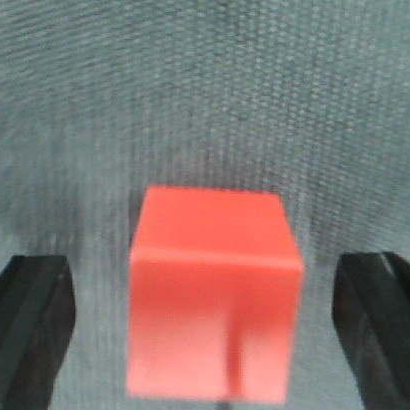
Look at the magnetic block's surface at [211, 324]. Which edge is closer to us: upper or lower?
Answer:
The upper edge
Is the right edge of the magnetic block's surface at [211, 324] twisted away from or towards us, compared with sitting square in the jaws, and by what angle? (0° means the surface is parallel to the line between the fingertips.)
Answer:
Towards us by 2 degrees
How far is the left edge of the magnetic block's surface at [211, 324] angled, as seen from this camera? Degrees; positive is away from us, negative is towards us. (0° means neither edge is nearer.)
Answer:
0
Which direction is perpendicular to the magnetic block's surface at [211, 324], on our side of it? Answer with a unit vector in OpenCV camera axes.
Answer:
(0.00, 0.36, -0.93)
